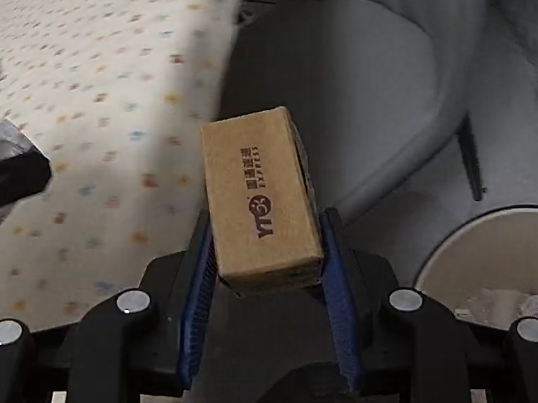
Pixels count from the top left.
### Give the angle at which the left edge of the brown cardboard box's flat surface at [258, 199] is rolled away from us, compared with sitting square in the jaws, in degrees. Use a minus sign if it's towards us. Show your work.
Normal (right, down, forward): x=-0.12, y=-0.37, z=-0.92
Line between the fingertips: x=1.00, y=0.00, z=0.01
Result: 8

